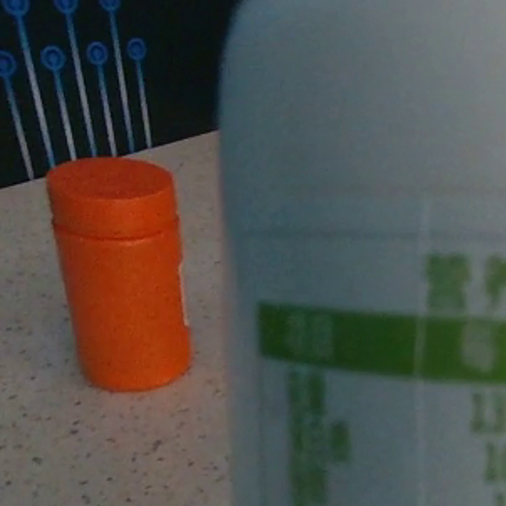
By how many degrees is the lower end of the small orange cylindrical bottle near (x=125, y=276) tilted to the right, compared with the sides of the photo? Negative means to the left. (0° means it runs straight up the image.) 8
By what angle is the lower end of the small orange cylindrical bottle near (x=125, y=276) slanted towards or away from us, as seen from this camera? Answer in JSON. {"direction": "away", "degrees": 29}
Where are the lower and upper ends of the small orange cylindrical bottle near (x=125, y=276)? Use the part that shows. (x=142, y=389) and (x=108, y=158)
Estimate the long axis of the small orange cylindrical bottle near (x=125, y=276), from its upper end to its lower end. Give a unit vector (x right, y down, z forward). x=0.00, y=0.89, z=0.46
